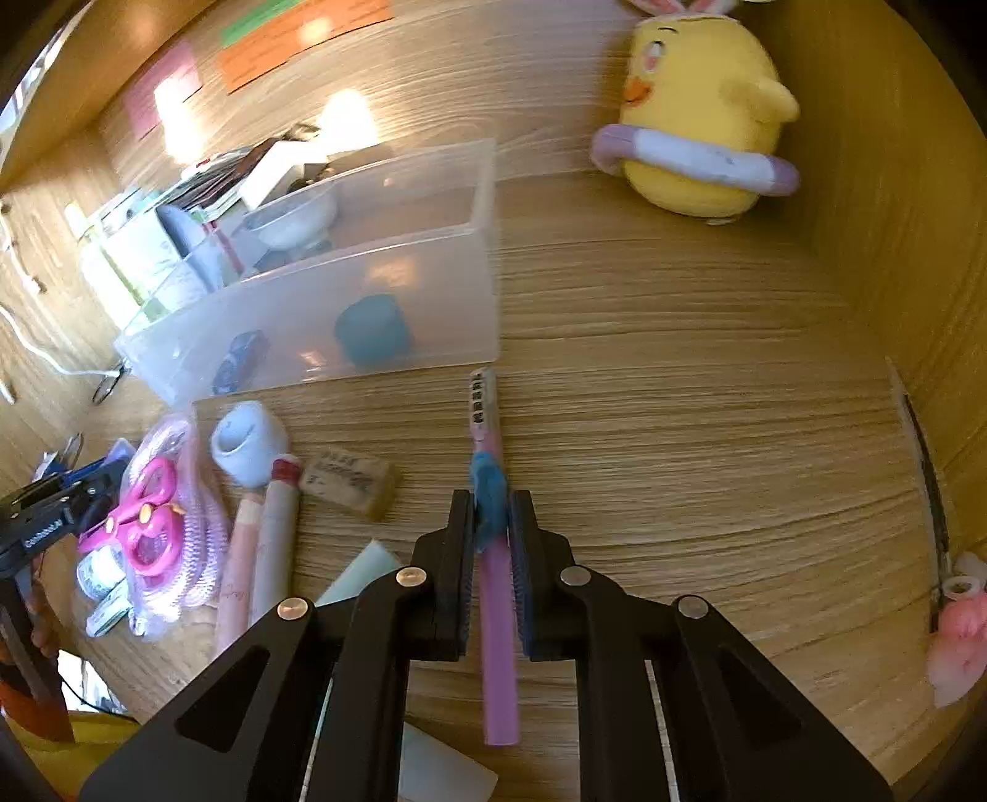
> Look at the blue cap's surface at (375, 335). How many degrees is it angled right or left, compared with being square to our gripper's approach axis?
Left by 2°
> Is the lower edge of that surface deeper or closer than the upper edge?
Deeper
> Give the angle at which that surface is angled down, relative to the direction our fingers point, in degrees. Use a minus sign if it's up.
41
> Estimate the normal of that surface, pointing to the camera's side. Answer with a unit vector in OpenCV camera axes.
(-0.02, 0.82, -0.58)
